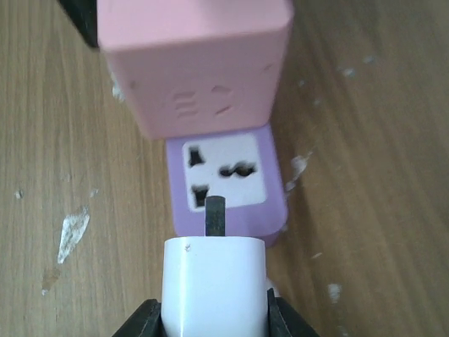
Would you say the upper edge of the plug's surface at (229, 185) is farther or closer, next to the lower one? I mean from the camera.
Farther
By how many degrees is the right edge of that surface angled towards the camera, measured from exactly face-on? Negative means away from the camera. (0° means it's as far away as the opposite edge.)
0
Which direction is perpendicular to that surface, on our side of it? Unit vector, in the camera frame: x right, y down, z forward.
[-0.01, -0.41, -0.91]
